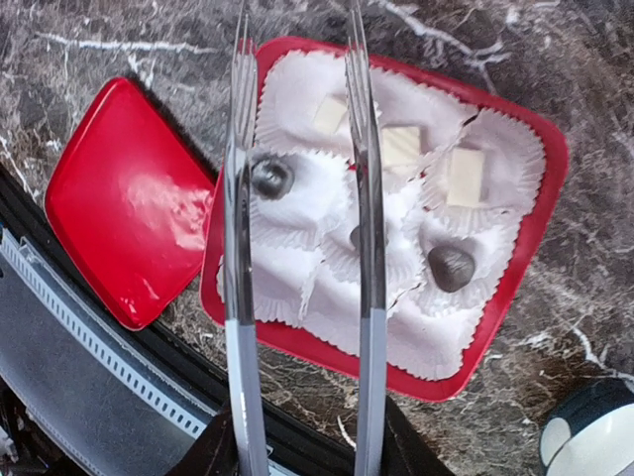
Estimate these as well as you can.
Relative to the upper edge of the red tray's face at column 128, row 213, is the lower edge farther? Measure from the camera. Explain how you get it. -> Normal (right, down, forward): [-0.21, 0.25, -0.95]
Result: yep
